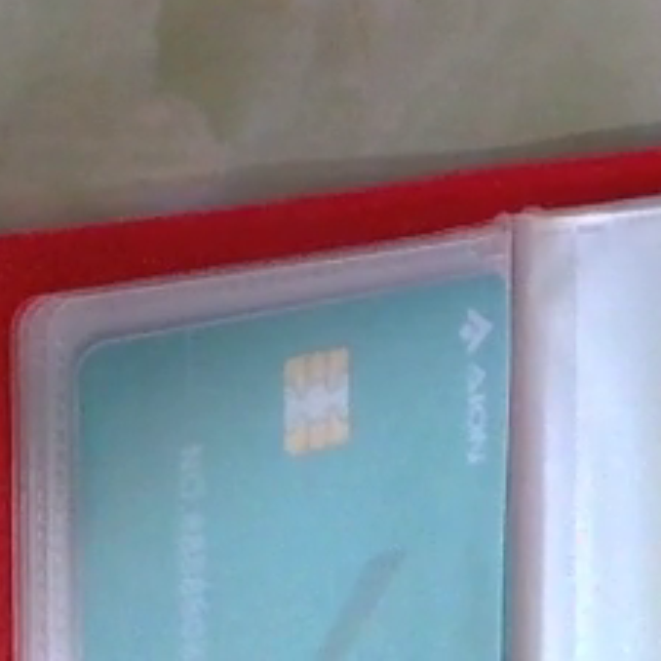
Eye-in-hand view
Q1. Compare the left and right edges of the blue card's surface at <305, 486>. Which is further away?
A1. The right edge

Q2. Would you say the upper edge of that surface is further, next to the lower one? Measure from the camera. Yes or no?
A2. No

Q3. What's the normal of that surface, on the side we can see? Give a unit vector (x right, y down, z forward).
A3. (0.49, 0.25, -0.83)

